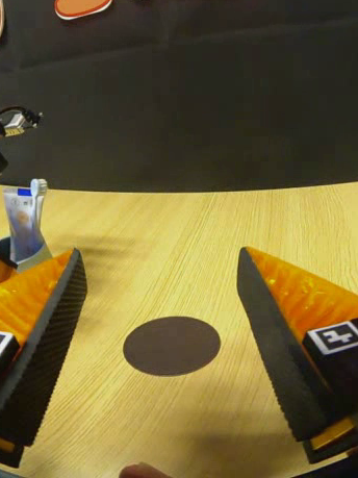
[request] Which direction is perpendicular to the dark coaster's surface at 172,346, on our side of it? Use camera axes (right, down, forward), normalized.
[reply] (-0.16, -0.78, -0.60)
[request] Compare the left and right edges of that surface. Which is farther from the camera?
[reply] left
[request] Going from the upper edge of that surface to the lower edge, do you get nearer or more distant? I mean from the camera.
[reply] nearer
